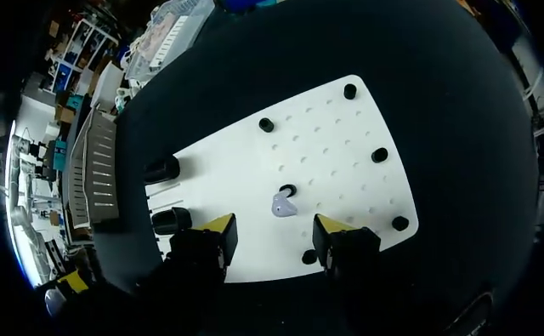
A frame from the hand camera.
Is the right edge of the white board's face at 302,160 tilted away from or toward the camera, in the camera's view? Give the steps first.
Normal (right, down, forward): (-0.31, -0.08, -0.95)
Result: Toward

